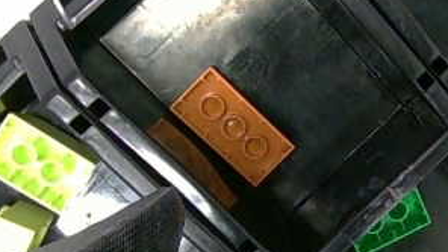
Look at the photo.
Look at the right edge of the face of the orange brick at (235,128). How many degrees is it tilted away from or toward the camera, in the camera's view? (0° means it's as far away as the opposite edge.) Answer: Away by 4°
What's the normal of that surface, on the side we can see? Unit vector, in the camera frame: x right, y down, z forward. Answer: [0.06, 0.09, -0.99]
